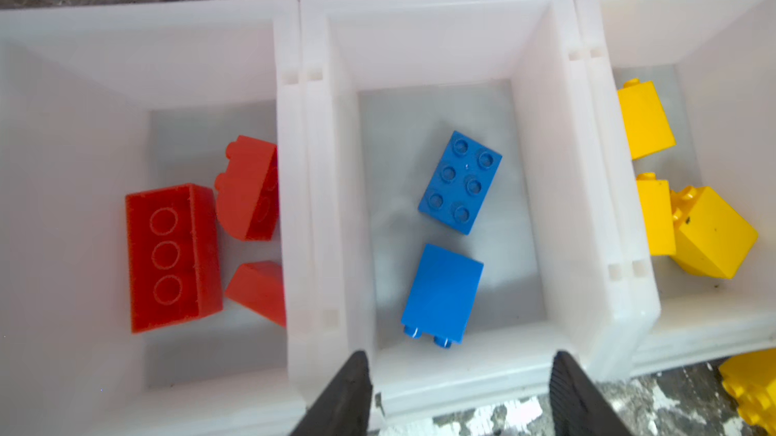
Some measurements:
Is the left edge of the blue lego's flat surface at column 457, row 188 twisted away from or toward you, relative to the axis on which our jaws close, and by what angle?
Toward me by 4 deg.

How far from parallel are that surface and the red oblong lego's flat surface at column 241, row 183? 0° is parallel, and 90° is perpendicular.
1 deg.

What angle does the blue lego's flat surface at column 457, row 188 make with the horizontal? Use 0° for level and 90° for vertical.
1 deg.

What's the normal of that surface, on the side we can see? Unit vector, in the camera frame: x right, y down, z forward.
x=-0.12, y=-0.07, z=-0.99

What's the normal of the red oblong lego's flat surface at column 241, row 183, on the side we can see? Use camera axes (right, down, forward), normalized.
x=-0.11, y=-0.05, z=-0.99

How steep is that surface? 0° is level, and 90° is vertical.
2 deg.

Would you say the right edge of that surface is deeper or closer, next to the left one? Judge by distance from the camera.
Closer.

